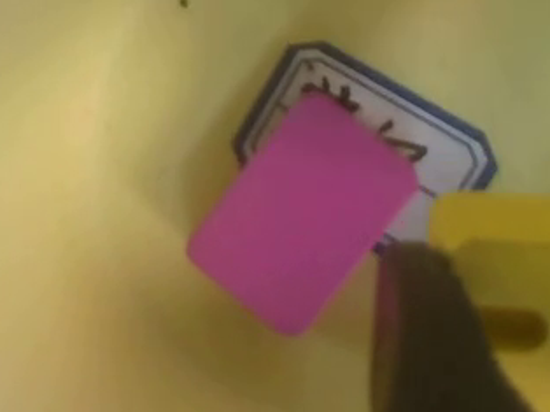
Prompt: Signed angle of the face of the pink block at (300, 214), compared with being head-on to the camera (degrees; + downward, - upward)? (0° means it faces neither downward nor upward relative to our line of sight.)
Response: 7

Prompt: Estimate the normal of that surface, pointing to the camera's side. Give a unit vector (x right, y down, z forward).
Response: [-0.06, 0.11, -0.99]

